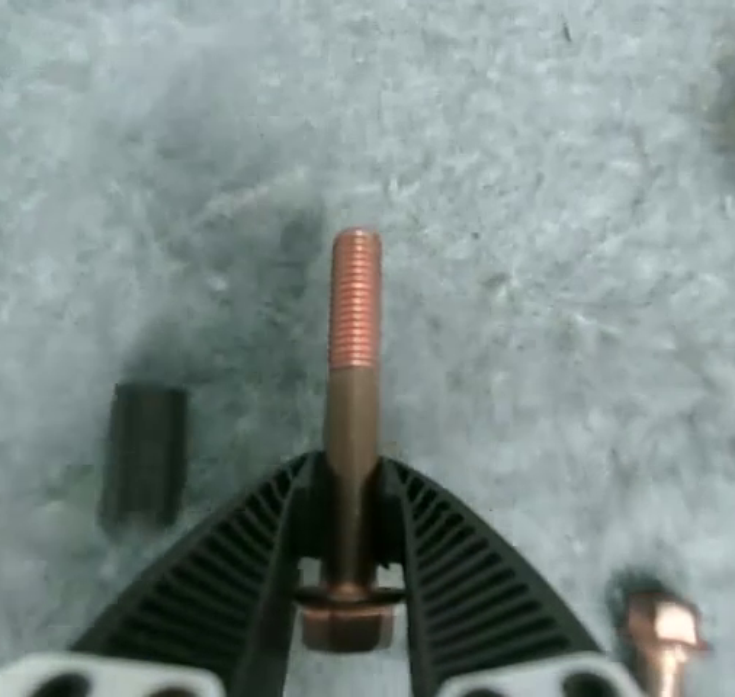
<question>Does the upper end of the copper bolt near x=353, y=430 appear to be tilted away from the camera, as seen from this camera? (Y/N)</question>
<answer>Y</answer>
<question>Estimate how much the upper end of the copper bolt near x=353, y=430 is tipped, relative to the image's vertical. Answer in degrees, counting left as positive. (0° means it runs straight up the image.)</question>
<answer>-1</answer>
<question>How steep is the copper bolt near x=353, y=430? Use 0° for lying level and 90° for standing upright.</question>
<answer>3 degrees</answer>
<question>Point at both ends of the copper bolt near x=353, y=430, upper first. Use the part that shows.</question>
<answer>x=357, y=228 and x=348, y=651</answer>
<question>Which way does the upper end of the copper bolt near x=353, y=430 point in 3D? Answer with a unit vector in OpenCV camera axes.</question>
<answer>[0.01, -0.94, 0.34]</answer>
